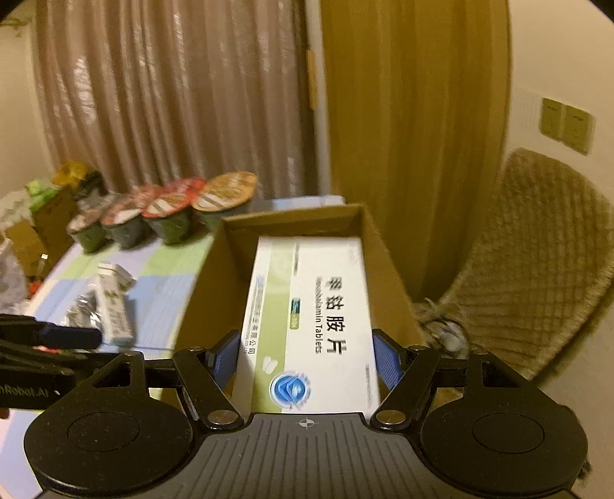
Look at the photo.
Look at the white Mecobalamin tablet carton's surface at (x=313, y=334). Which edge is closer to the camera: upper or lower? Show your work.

Normal (right, down, forward): (0.05, -0.63, -0.77)
Result: Lower.

